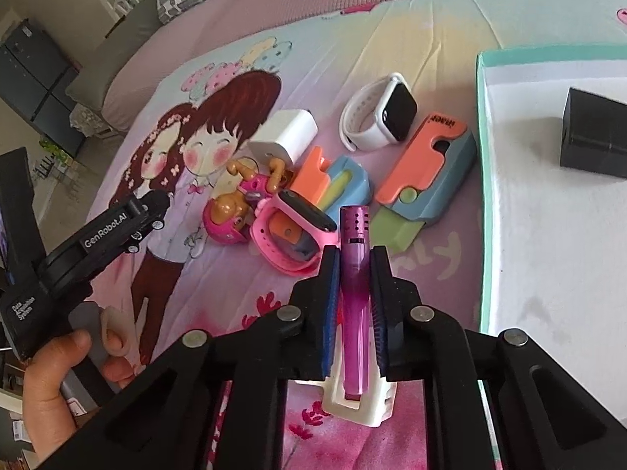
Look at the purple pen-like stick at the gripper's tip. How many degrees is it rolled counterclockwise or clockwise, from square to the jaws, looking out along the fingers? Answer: 1 deg counterclockwise.
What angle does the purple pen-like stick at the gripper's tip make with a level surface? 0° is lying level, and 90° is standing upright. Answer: 19 deg.
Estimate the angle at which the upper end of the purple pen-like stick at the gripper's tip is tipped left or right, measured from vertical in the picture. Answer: 0 deg.
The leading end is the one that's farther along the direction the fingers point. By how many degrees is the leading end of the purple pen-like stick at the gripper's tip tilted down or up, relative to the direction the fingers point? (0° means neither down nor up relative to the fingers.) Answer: 63 deg up.
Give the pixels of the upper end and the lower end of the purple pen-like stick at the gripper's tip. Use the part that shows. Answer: (x=354, y=205) and (x=356, y=402)
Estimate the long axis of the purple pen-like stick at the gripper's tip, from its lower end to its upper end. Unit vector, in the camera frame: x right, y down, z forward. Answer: (0.01, -1.00, 0.02)
